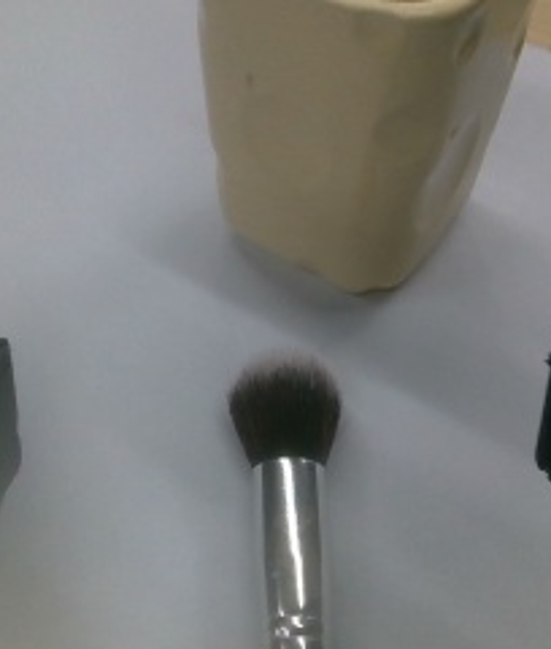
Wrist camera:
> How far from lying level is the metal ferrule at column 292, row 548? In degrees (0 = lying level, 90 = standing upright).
1°.
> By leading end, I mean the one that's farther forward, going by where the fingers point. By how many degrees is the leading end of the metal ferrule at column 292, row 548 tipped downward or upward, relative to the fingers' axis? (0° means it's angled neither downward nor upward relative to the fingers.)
39° up.
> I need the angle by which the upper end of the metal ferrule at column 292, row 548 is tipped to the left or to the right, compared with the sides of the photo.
3° left.
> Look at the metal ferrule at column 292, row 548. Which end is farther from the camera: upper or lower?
Upper.
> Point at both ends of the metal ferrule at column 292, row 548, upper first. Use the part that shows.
column 287, row 458 and column 298, row 648
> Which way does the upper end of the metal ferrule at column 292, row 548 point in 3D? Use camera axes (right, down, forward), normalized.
[-0.05, -0.83, 0.55]
